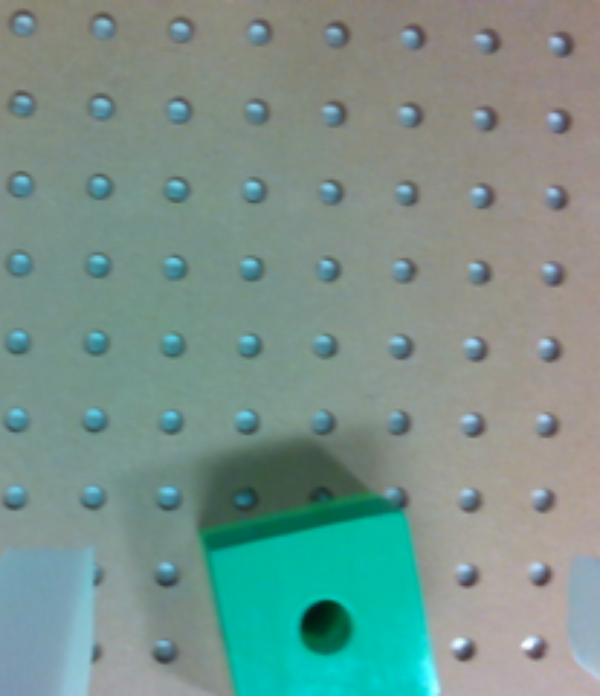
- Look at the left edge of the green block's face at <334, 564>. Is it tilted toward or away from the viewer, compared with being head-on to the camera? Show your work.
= Normal (right, down, forward): x=0.25, y=0.05, z=-0.97
Result: toward the viewer
